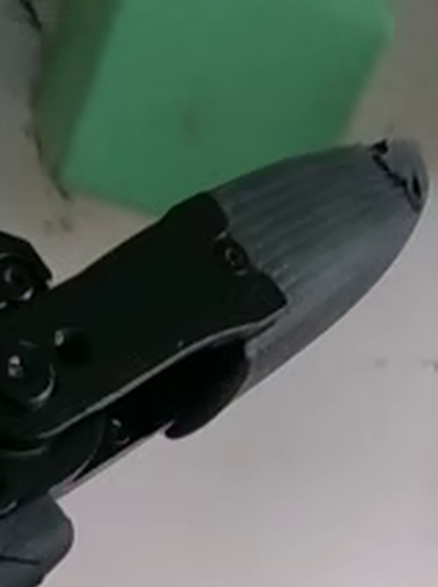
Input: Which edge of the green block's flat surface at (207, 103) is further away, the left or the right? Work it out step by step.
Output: Normal (right, down, forward): (0.21, 0.46, -0.86)
Result: the right edge
